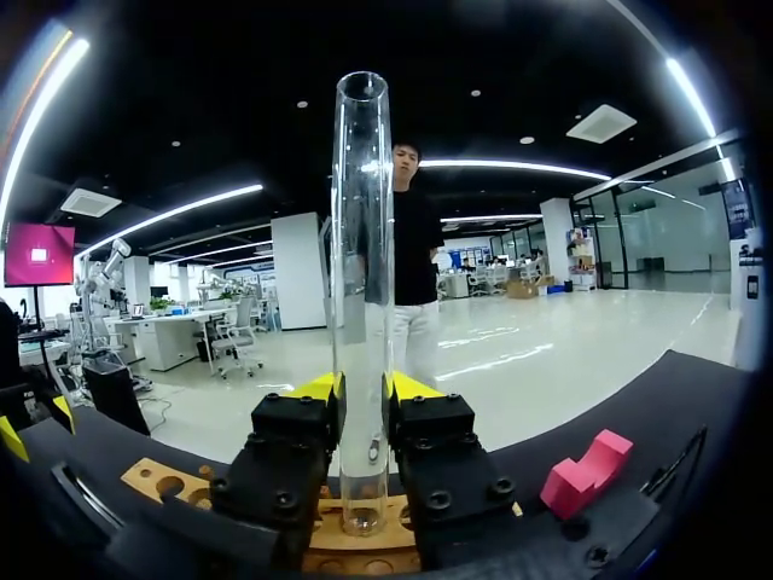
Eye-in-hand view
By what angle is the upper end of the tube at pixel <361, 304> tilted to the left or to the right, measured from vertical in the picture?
0°
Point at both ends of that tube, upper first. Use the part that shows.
<364, 71> and <364, 534>
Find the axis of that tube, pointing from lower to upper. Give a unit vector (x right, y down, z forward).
(0.00, -1.00, -0.05)
